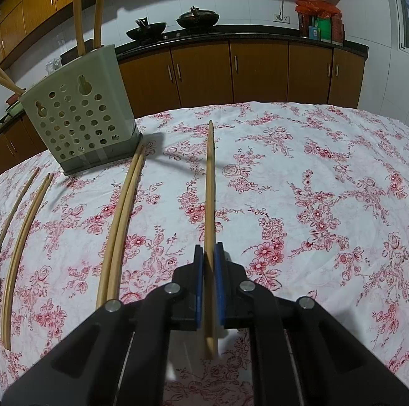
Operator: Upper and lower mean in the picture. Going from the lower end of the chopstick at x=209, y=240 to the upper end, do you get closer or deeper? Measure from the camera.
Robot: deeper
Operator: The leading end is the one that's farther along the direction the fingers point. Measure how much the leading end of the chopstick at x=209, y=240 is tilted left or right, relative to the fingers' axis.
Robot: right by 1°
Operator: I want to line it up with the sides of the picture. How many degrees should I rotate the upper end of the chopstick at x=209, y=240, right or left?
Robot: turn it left by 1°
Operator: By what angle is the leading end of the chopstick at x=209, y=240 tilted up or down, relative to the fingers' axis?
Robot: up by 36°
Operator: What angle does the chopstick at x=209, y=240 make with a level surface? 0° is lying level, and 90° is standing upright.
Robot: 1°
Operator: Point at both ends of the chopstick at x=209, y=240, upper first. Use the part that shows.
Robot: x=211, y=120 and x=207, y=358
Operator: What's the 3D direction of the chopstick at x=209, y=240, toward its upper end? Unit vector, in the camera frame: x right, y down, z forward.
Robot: [0.03, -0.77, 0.64]
